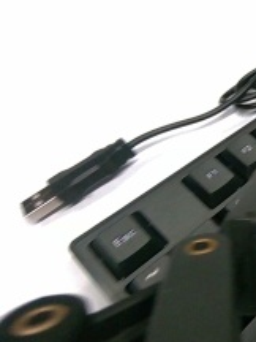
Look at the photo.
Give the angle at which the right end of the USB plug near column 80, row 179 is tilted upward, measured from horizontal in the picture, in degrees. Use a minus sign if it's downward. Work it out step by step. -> Ends: right column 129, row 148; left column 23, row 216
Result: 33
